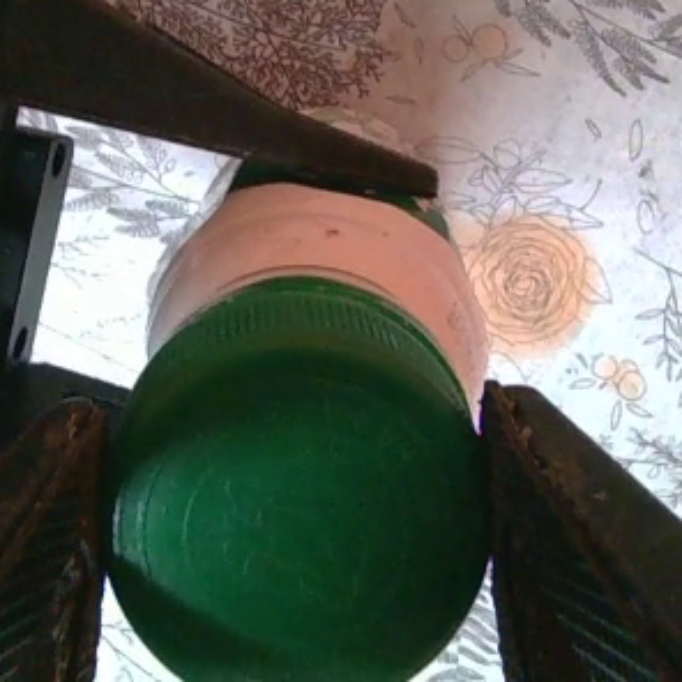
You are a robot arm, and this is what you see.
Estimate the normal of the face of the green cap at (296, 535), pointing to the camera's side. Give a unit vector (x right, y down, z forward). x=0.09, y=0.23, z=-0.97
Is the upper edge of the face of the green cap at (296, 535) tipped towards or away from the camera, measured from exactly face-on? Towards.
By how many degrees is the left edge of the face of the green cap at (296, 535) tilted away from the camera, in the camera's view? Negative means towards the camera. -2
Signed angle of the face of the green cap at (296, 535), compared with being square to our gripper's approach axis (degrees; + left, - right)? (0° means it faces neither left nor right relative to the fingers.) -2
